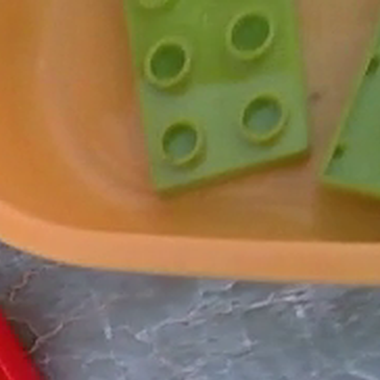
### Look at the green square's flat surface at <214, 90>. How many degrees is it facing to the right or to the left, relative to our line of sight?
left by 8 degrees

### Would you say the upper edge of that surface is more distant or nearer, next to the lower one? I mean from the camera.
more distant

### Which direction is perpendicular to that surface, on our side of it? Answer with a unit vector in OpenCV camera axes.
(-0.15, -0.19, -0.97)

